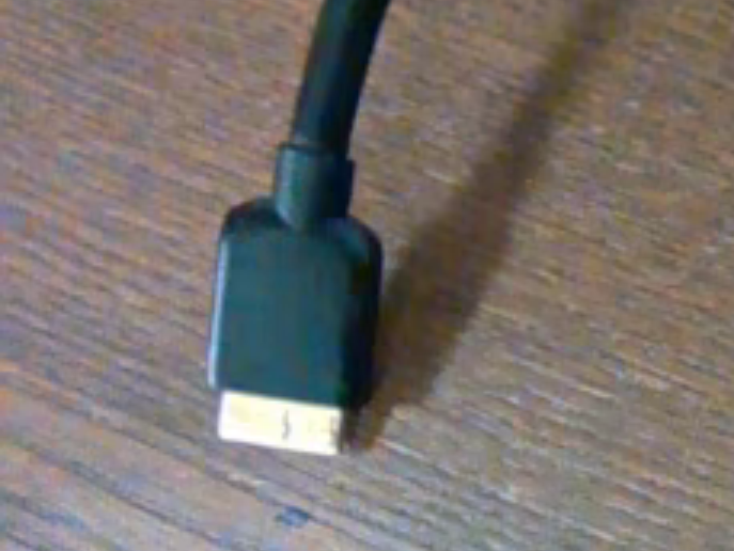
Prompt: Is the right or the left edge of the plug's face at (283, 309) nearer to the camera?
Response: the right edge

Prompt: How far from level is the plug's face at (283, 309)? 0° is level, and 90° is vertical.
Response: 25°

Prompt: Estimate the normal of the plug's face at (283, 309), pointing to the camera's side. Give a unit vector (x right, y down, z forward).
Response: x=-0.42, y=-0.01, z=-0.91

